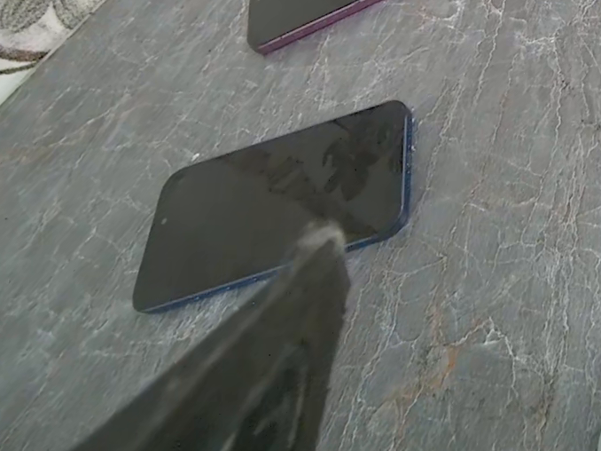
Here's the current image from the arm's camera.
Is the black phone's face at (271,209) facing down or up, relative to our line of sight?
up
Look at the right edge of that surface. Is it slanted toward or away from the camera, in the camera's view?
toward the camera
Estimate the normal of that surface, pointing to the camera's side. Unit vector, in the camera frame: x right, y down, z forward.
x=-0.57, y=-0.32, z=-0.76
